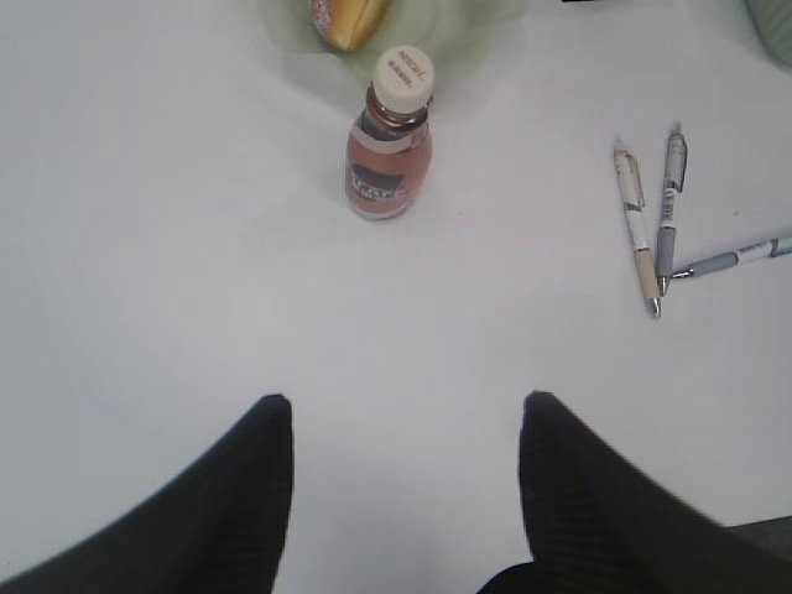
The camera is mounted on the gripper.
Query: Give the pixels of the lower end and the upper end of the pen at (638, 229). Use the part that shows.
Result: (655, 318) and (621, 139)
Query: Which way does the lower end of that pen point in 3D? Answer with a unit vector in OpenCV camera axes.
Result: [0.07, 0.97, -0.23]
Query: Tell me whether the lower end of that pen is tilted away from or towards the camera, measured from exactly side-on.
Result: Towards.
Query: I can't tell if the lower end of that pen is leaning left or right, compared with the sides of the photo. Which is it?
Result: Right.
